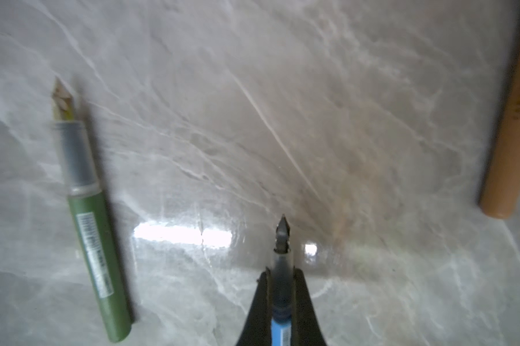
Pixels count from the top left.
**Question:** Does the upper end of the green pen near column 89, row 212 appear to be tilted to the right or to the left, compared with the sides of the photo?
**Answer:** to the left

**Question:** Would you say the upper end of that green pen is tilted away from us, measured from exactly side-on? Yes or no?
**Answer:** no

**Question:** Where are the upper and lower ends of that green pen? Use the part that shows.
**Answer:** column 55, row 78 and column 122, row 339

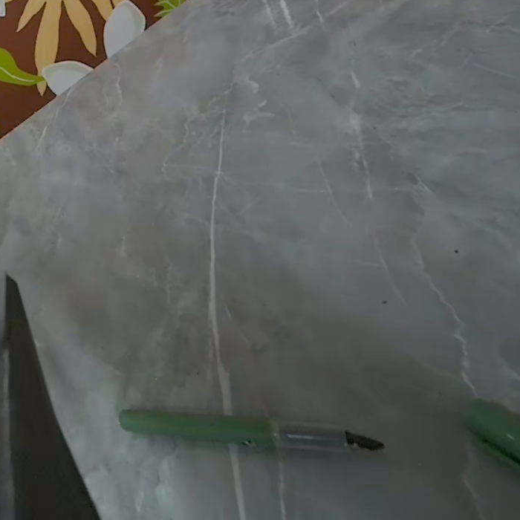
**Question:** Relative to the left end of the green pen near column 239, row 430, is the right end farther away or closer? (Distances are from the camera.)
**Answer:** closer

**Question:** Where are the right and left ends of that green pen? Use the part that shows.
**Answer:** column 383, row 444 and column 119, row 419

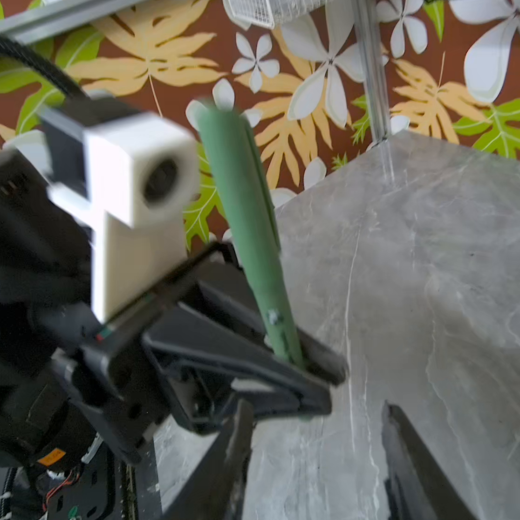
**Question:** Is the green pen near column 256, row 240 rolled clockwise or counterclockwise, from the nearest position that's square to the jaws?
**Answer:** counterclockwise

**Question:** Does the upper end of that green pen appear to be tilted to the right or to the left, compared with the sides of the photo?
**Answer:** to the left

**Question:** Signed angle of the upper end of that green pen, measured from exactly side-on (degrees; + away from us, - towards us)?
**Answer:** -31

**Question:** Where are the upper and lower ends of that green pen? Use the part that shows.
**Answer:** column 218, row 102 and column 293, row 372

